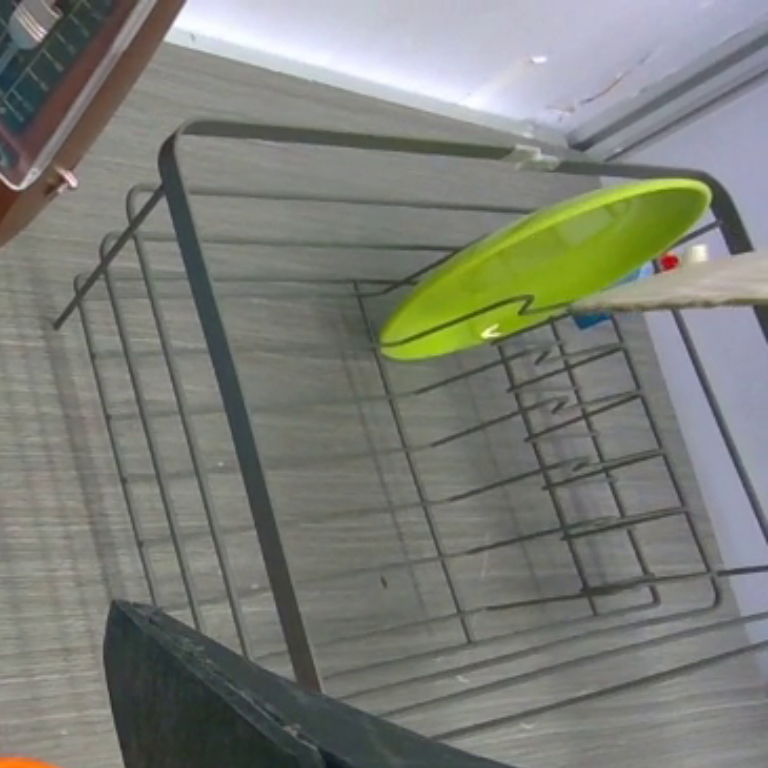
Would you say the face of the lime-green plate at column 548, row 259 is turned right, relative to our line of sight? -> Yes
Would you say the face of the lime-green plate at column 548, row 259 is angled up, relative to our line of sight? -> No
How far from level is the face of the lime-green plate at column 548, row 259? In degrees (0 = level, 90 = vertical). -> 75°
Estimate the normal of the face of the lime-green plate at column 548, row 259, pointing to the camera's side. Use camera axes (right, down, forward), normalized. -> (0.43, 0.81, -0.41)
